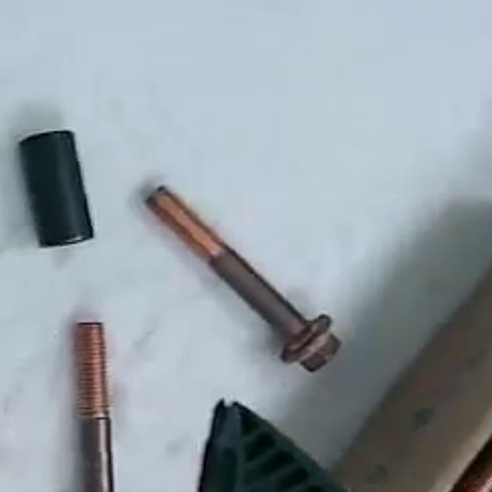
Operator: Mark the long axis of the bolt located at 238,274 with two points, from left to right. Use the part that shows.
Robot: 151,192 and 328,360
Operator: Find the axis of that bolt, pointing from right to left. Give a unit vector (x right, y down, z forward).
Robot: x=-0.71, y=-0.69, z=-0.17
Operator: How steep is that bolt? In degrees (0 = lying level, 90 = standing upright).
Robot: 1°
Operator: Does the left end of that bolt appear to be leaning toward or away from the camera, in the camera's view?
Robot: toward
